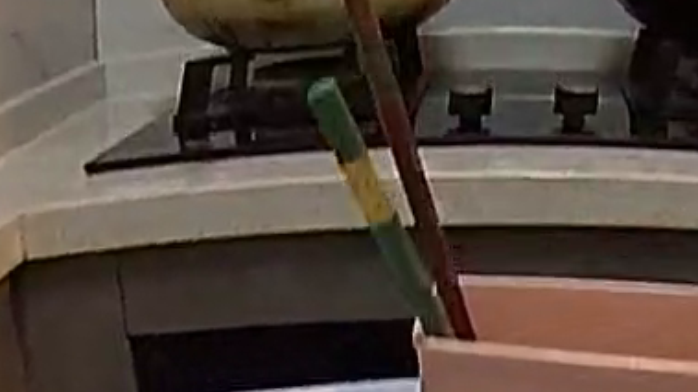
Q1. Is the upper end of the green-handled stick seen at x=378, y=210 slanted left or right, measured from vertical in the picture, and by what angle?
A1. left by 26 degrees

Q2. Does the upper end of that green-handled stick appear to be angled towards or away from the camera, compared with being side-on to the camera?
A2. towards the camera

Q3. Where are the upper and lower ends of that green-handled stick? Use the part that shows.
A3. x=316, y=80 and x=441, y=340

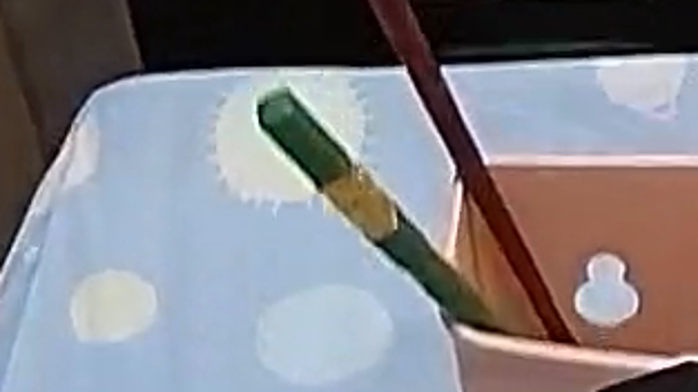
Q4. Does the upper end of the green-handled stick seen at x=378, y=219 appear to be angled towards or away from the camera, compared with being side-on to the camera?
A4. towards the camera

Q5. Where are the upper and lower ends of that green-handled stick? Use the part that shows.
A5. x=261, y=95 and x=499, y=339

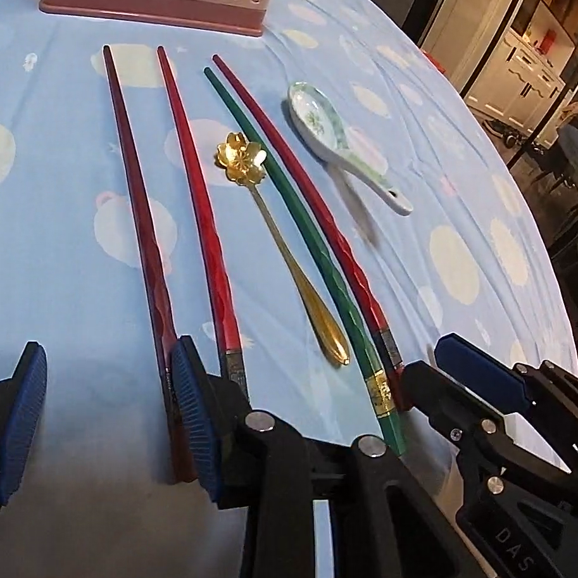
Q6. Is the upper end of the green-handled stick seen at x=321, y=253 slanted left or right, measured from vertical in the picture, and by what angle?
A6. left by 26 degrees

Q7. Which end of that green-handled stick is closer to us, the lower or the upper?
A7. the lower end

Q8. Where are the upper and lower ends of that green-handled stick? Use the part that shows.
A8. x=205, y=68 and x=398, y=455

